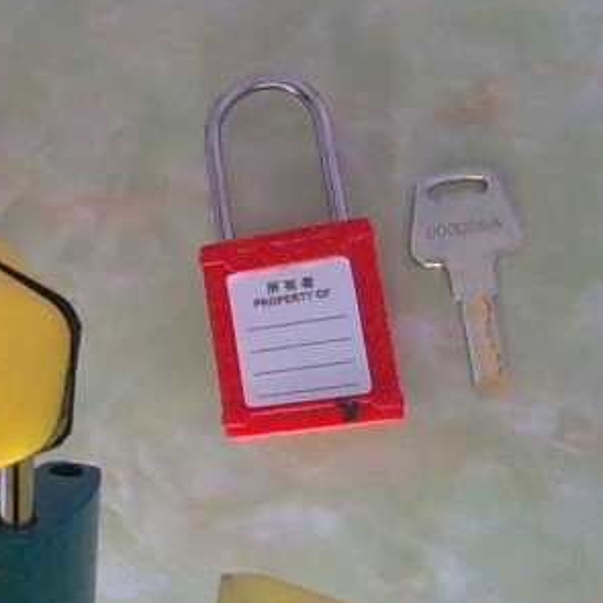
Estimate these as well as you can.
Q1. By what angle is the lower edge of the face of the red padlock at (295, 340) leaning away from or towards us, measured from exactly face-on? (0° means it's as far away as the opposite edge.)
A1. Towards by 4 degrees.

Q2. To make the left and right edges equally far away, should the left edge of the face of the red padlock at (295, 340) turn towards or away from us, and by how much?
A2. Turn it towards us by 2 degrees.

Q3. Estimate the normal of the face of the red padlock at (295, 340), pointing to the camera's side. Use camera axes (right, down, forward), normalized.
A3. (-0.03, -0.11, -0.99)

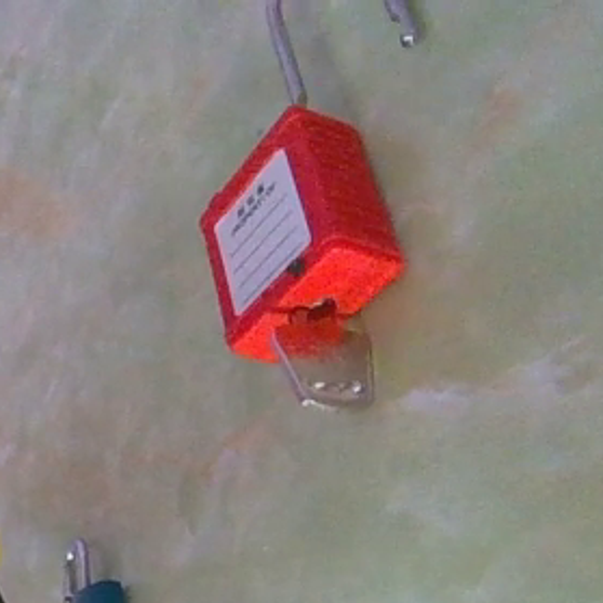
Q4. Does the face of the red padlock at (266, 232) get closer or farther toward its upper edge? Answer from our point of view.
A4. Farther.

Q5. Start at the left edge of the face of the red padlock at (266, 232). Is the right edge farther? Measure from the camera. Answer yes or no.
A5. No.

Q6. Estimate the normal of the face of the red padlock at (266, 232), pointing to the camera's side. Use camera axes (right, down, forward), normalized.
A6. (-0.75, -0.24, -0.62)

